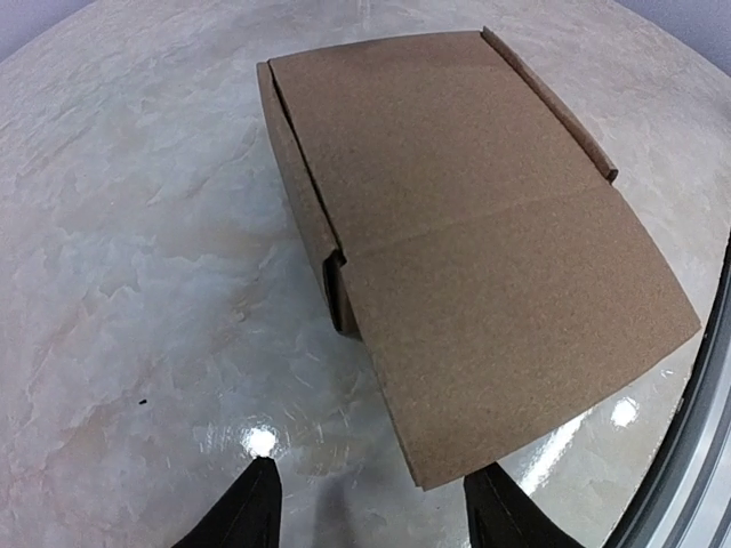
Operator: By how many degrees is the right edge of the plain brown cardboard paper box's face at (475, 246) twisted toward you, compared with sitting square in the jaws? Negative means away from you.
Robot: -1
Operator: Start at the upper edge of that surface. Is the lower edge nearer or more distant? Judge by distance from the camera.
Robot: Nearer.
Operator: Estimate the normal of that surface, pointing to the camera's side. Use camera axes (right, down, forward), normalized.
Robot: (0.01, -0.45, -0.89)
